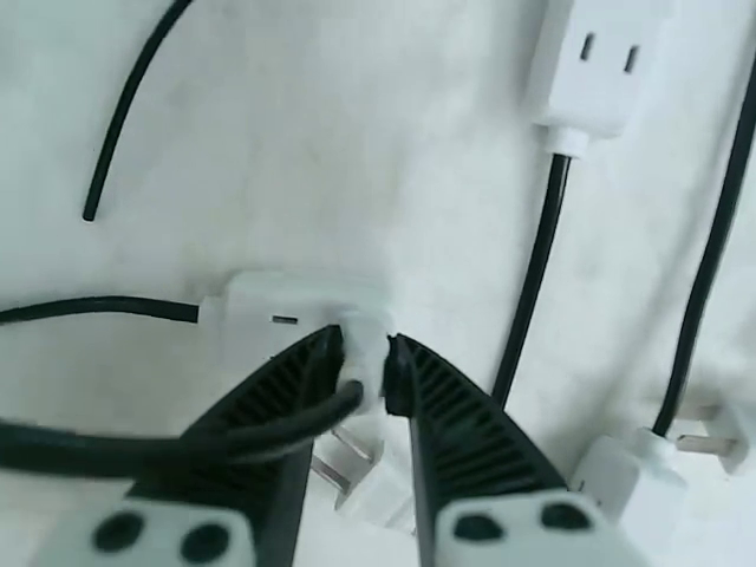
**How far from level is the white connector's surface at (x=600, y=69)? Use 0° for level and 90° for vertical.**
4°.

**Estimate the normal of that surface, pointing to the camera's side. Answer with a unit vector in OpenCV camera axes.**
(0.01, 0.24, -0.97)

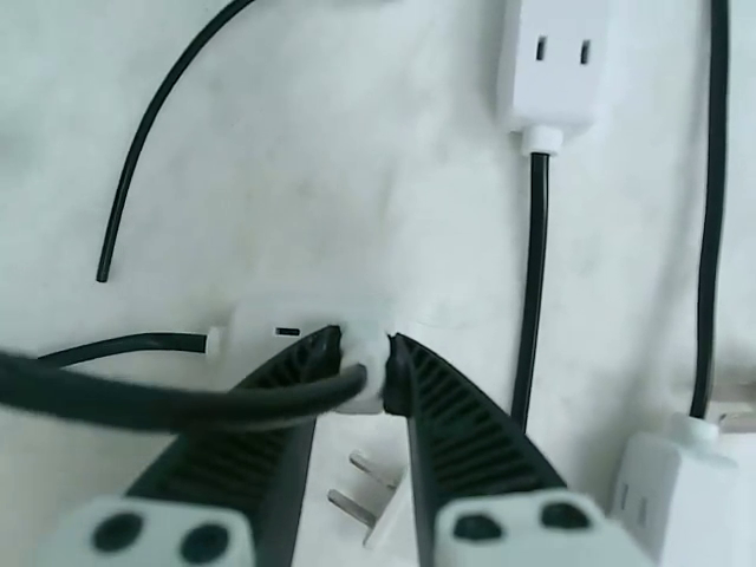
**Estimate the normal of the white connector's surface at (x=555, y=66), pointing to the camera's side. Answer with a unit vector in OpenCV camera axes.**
(-0.05, 0.05, -1.00)

